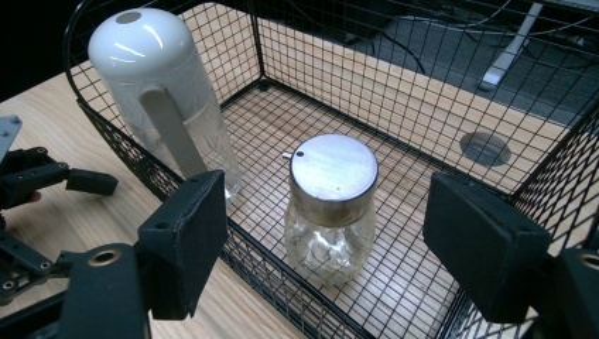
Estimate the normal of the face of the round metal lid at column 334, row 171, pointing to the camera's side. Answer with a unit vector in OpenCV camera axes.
[-0.04, -0.63, -0.78]
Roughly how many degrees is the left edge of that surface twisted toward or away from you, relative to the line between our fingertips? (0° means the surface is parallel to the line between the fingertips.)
Away by 3°.
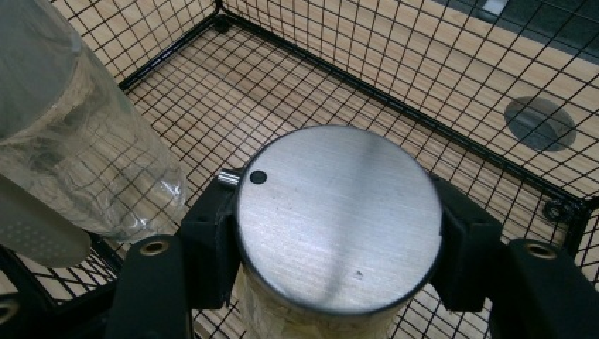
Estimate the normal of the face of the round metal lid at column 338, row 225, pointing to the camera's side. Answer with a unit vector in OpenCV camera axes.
[0.05, -0.58, -0.82]
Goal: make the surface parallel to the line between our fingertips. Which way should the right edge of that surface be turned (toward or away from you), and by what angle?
Turn it toward me by 2°.
